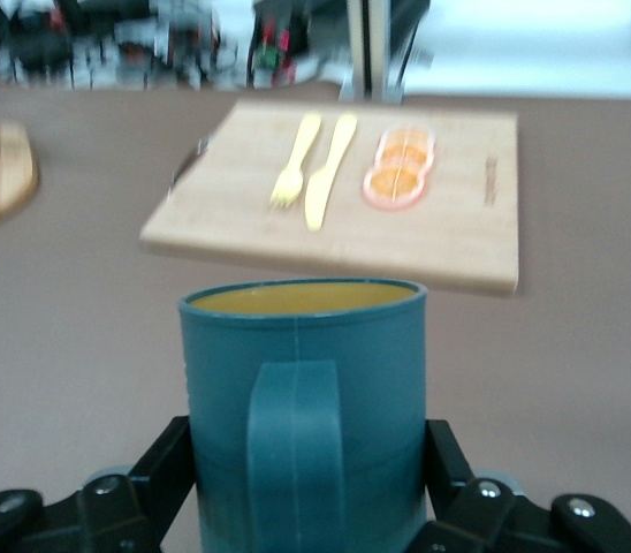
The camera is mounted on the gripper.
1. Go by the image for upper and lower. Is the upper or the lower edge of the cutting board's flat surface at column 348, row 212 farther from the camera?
The upper edge.
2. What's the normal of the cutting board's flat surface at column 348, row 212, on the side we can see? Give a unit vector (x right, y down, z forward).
(-0.13, -0.65, -0.75)
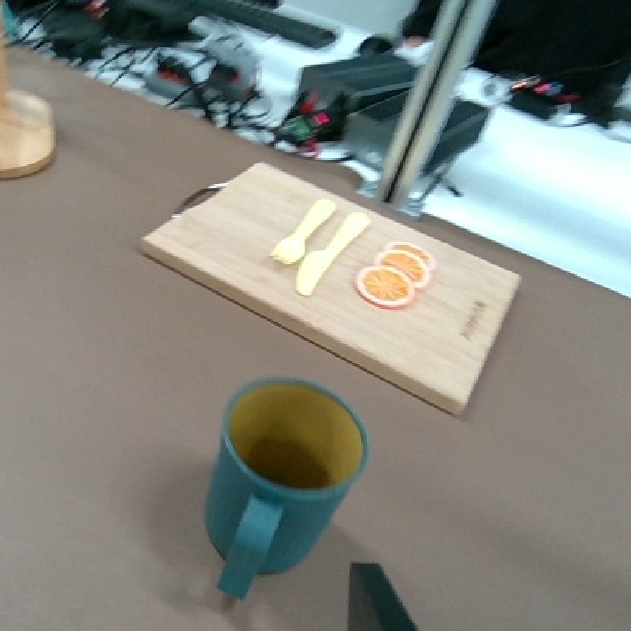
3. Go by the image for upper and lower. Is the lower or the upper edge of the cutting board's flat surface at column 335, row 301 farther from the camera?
The upper edge.
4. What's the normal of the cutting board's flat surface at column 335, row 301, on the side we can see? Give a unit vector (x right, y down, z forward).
(0.26, -0.75, -0.61)
